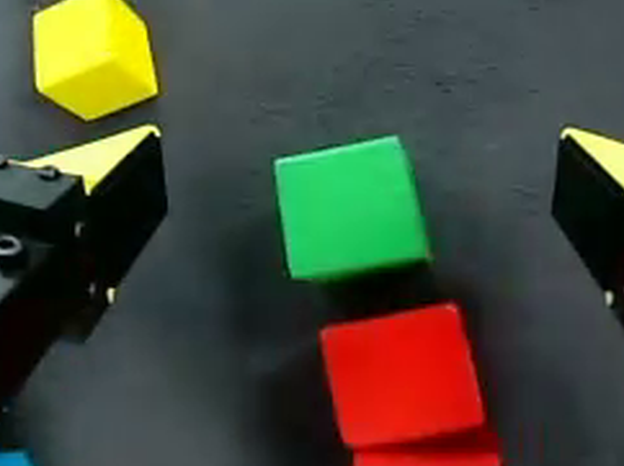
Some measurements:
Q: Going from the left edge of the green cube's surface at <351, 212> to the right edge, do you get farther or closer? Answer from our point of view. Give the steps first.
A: Normal (right, down, forward): [-0.24, -0.11, -0.96]
Result: closer
